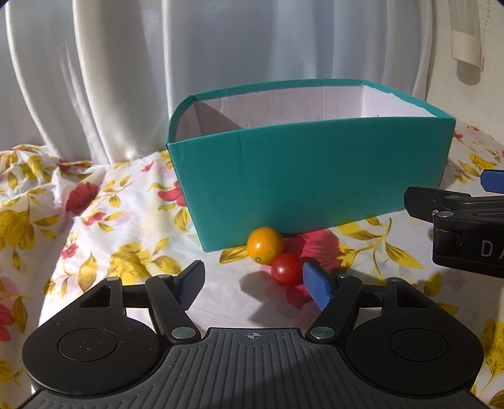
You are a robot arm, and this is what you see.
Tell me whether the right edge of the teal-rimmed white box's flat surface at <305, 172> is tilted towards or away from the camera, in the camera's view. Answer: away from the camera
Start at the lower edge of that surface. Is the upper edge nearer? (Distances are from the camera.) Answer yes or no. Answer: yes
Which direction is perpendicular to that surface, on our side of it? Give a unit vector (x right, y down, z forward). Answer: [0.15, 0.59, -0.79]
